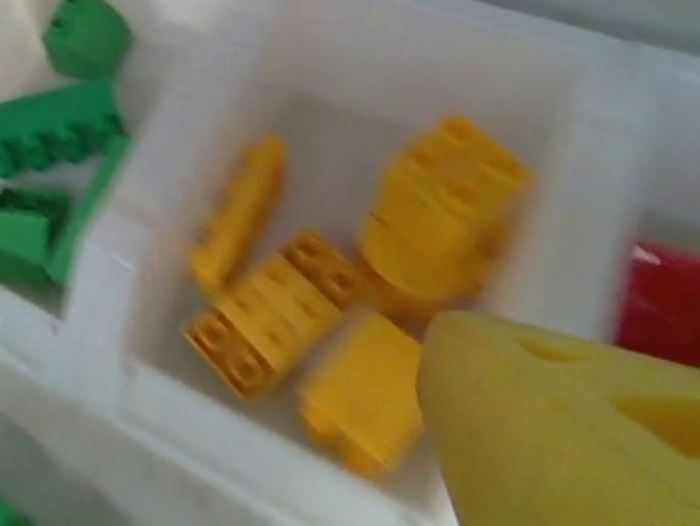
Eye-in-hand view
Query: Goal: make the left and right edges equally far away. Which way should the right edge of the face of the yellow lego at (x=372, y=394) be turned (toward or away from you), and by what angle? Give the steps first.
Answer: Normal (right, down, forward): [0.06, -0.36, -0.93]
Result: turn it toward me by 5 degrees
